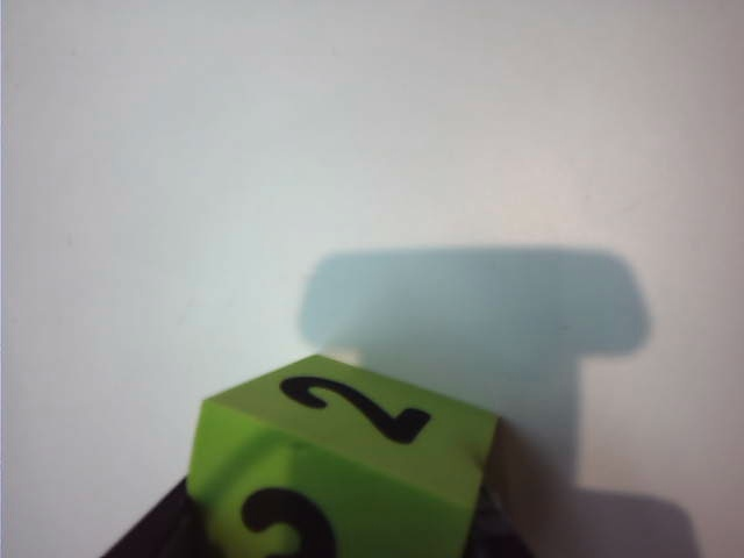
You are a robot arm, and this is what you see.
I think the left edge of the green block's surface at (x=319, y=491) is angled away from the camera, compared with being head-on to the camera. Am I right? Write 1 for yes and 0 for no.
1
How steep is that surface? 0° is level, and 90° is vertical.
3 degrees
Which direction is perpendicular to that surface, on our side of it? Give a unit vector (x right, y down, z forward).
[-0.26, -0.02, -0.97]
